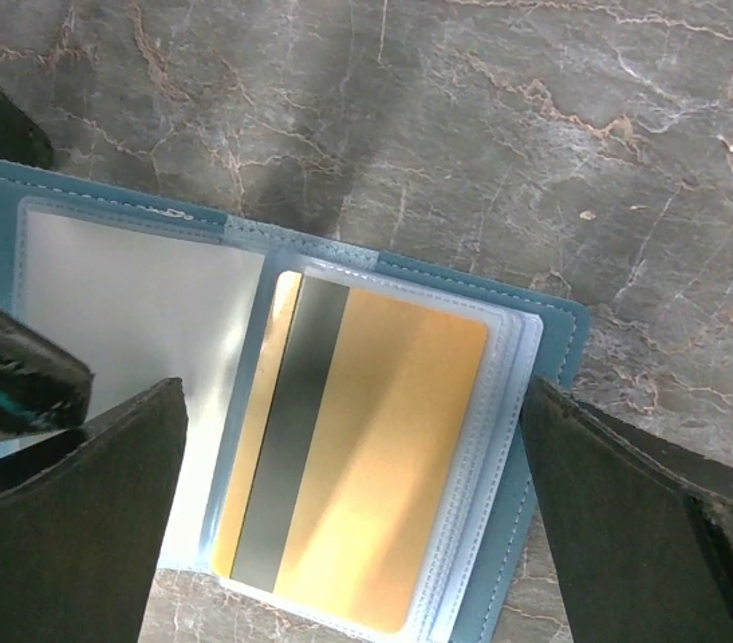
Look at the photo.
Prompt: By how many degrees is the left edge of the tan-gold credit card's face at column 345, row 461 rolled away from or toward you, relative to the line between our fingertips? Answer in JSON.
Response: {"direction": "away", "degrees": 9}

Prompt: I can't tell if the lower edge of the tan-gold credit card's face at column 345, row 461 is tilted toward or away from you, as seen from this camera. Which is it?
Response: away

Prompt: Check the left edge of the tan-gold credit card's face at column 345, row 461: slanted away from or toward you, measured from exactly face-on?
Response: away

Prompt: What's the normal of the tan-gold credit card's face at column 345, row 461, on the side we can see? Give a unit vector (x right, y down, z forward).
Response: [-0.14, 0.10, -0.98]

